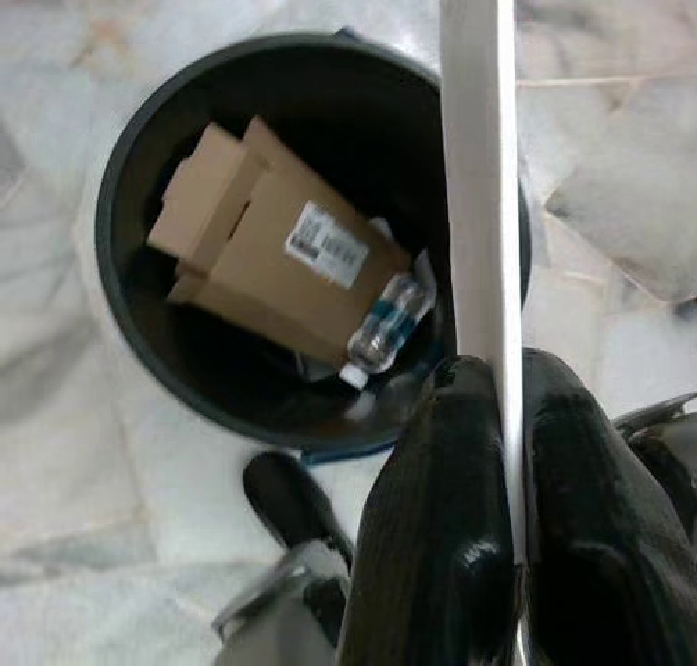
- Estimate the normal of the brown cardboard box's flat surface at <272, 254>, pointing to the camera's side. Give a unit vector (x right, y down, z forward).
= [0.71, 0.29, -0.65]
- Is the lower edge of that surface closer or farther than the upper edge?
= farther
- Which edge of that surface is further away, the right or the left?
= the right edge
